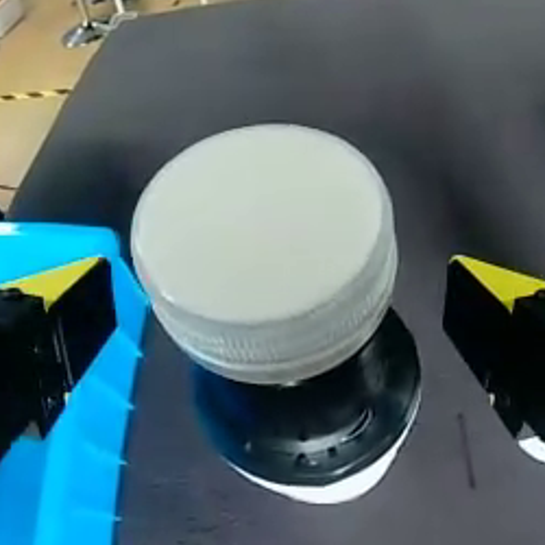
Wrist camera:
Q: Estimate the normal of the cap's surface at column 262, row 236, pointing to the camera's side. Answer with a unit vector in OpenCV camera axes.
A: [-0.13, -0.38, -0.92]
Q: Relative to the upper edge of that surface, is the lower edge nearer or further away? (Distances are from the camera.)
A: nearer
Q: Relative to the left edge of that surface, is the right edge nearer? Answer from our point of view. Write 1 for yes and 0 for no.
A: 1
